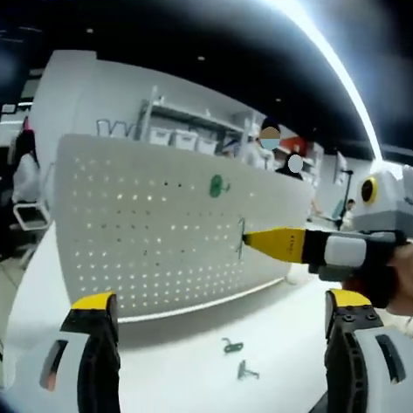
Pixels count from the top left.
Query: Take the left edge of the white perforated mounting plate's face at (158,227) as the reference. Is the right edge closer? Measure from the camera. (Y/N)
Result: N
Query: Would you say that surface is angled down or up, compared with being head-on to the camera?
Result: Down.
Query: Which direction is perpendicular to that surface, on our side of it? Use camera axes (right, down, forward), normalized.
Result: (0.51, 0.26, -0.82)
